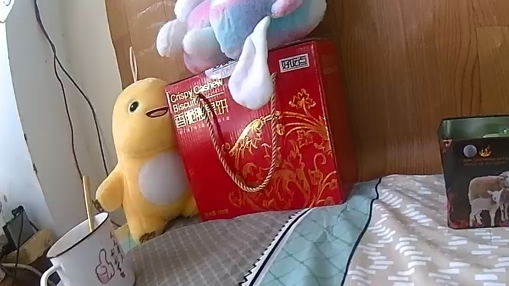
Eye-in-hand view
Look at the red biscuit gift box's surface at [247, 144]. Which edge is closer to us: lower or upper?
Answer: The upper edge
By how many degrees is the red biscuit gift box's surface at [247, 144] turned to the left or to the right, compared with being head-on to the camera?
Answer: To the left by 26 degrees
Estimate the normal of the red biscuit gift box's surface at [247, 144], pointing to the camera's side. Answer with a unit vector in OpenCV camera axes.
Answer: (-0.40, 0.26, -0.88)
